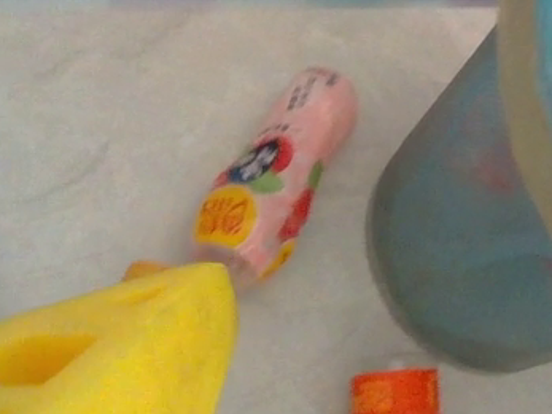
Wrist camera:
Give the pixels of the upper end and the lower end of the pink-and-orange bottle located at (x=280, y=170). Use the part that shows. (x=337, y=73) and (x=217, y=277)
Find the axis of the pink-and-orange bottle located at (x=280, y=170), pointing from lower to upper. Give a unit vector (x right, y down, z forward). (0.41, -0.78, 0.47)
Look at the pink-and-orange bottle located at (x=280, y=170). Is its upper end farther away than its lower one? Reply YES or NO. YES
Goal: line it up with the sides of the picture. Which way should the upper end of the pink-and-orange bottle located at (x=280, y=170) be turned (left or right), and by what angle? Turn it left by 30°.
